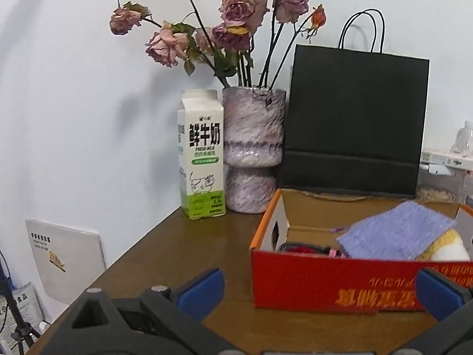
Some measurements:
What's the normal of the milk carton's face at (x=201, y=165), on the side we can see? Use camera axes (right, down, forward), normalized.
x=0.37, y=0.20, z=-0.91

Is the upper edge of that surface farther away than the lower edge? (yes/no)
No

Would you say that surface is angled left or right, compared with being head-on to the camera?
Right

